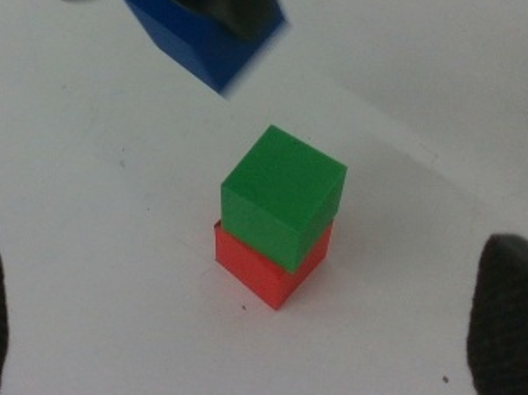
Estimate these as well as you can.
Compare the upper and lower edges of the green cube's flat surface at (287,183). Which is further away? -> the upper edge
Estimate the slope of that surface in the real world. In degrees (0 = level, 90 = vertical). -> 2 degrees
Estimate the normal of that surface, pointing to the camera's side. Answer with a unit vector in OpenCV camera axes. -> (0.08, -0.47, -0.88)
